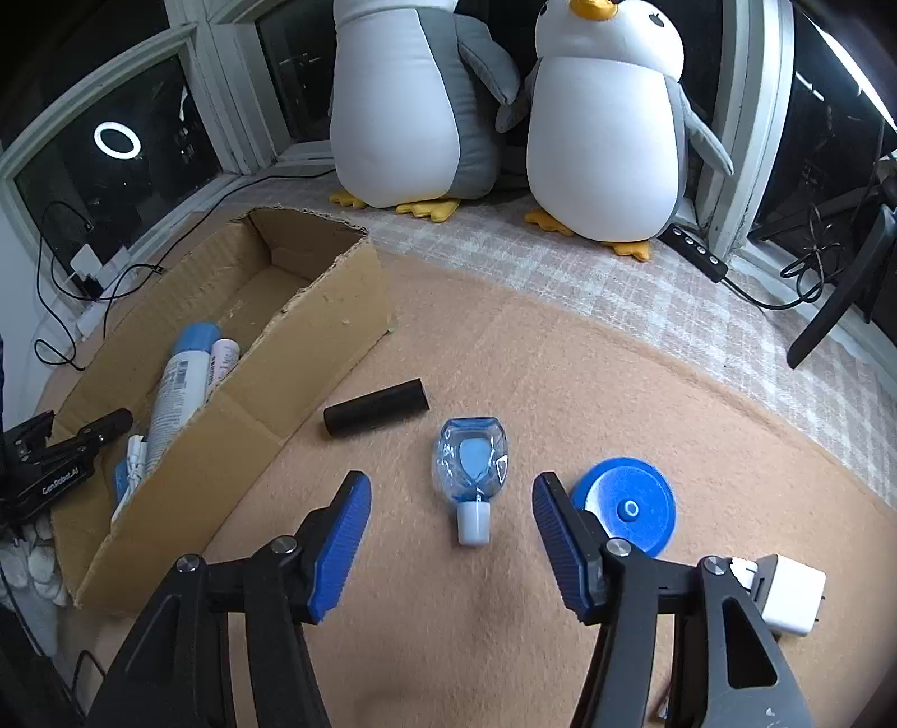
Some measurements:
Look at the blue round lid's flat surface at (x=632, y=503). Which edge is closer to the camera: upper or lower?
the lower edge
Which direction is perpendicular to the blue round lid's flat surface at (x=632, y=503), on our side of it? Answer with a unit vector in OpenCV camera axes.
x=-0.11, y=-0.59, z=-0.80
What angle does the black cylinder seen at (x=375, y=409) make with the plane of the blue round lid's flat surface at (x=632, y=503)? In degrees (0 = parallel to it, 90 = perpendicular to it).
2 degrees
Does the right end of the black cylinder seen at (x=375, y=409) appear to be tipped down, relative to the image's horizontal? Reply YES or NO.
NO
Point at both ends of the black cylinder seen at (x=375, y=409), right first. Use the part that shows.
(x=424, y=392) and (x=325, y=426)
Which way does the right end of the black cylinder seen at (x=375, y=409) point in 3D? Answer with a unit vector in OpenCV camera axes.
x=0.95, y=-0.32, z=0.07
